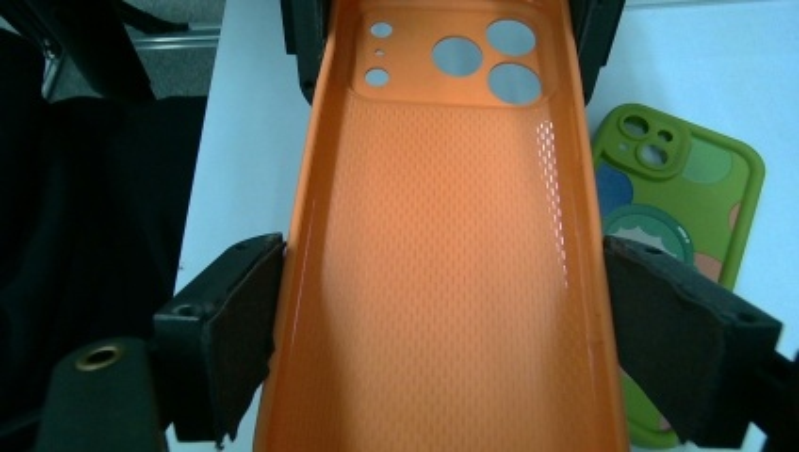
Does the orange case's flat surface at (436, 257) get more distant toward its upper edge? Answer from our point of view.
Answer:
yes
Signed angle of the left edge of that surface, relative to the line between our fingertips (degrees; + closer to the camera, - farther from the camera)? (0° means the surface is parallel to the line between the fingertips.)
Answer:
-2
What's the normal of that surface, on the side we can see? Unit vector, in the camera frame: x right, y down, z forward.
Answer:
(-0.02, -0.37, -0.93)
